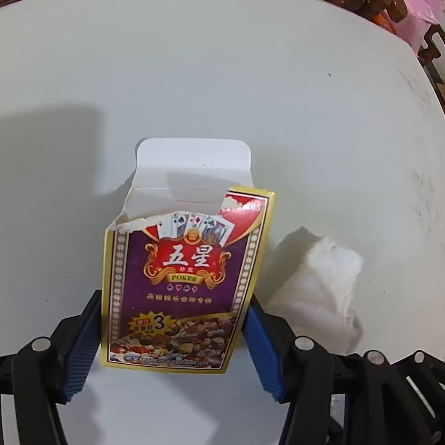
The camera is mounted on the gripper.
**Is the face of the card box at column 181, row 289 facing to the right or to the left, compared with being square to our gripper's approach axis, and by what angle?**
4 deg to the right

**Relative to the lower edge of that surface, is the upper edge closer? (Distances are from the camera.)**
Yes

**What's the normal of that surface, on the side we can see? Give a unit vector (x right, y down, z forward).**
(0.26, 0.21, -0.94)

